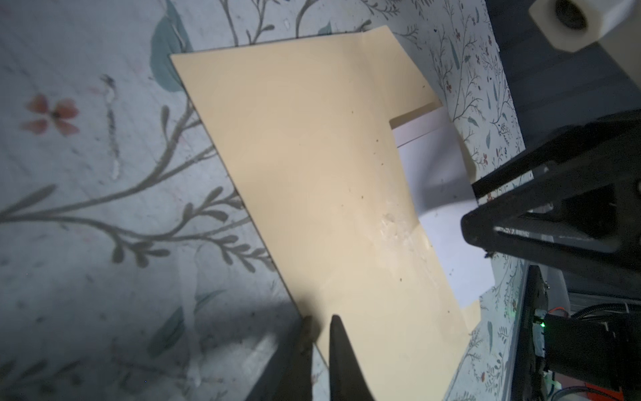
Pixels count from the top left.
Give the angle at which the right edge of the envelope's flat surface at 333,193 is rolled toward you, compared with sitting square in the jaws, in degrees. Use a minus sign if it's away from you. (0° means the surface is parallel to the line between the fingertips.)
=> -34
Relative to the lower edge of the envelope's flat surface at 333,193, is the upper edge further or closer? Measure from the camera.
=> Further
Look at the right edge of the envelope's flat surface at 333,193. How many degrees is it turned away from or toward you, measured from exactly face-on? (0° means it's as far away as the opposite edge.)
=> 39 degrees away
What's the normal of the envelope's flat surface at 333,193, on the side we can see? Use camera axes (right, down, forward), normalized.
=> (0.57, -0.11, -0.81)
